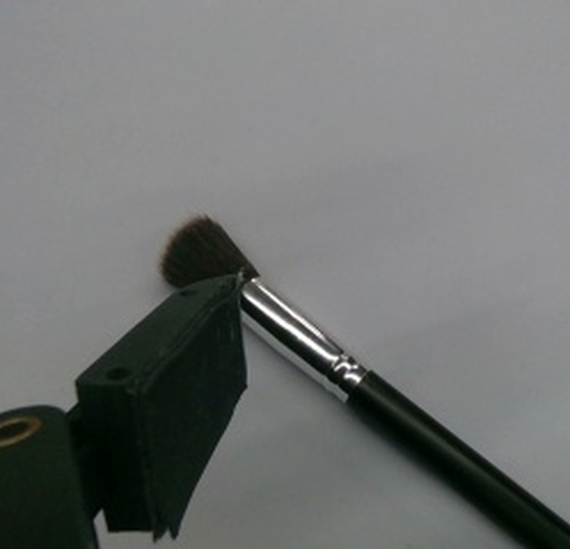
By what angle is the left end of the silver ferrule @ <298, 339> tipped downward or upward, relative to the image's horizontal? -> up by 40 degrees
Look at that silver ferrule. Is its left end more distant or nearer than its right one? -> more distant
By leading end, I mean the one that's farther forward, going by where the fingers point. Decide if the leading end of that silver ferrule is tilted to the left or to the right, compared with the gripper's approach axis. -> left
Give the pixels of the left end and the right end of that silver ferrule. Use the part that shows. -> <240, 290> and <356, 387>
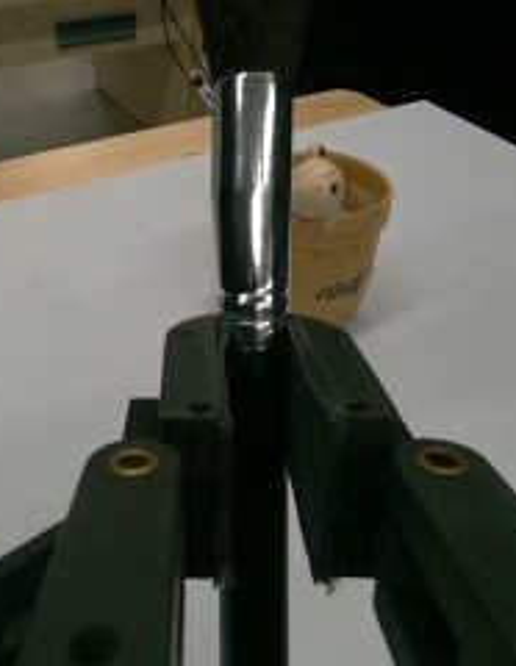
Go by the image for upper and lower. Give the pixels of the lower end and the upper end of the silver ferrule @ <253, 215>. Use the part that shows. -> <253, 348> and <253, 73>
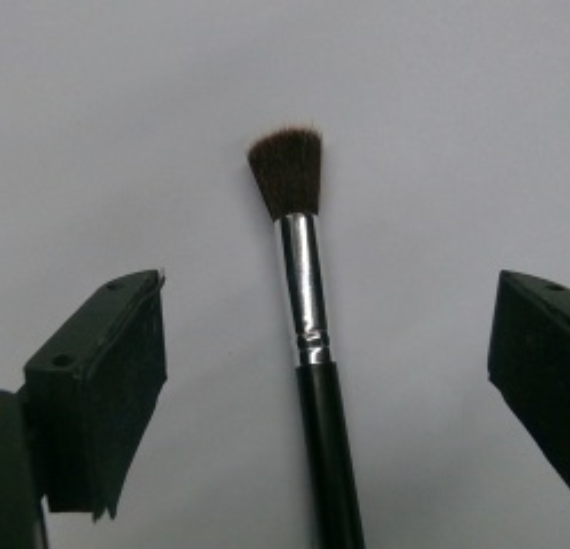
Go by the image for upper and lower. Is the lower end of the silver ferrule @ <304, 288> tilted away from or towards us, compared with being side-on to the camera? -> towards
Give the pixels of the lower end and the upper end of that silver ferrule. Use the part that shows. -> <315, 364> and <293, 213>
